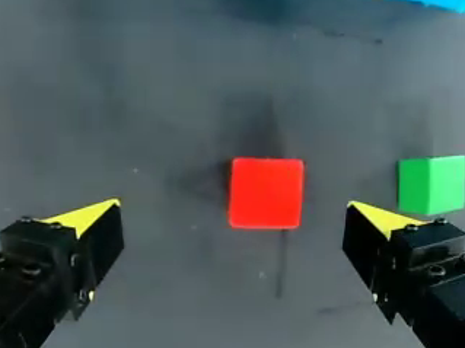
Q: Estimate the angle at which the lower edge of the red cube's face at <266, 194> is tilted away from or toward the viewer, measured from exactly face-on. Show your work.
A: Normal (right, down, forward): (0.05, 0.06, -1.00)
Result: 7° away from the viewer
